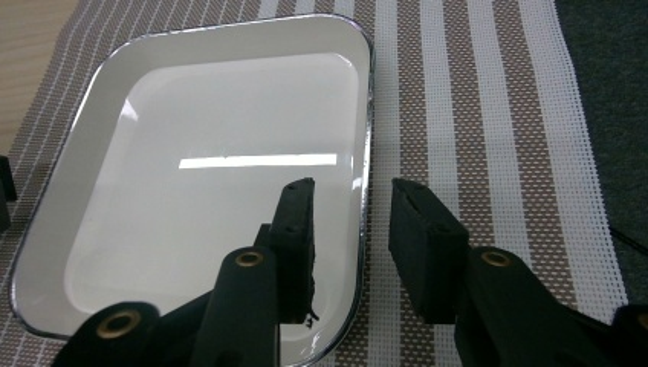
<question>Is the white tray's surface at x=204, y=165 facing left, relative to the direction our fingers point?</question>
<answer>yep</answer>
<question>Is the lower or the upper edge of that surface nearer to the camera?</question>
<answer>lower</answer>
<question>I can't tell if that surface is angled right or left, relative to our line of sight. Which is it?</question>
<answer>left</answer>
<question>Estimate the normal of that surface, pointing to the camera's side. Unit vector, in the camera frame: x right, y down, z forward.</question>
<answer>x=-0.22, y=-0.35, z=-0.91</answer>
